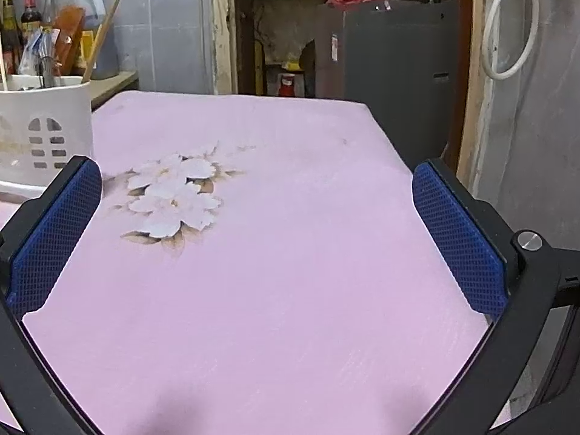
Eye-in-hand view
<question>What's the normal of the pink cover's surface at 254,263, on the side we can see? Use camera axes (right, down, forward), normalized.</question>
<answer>[0.01, -0.81, -0.59]</answer>
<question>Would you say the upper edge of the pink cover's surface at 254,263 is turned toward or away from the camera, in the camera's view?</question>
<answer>away</answer>
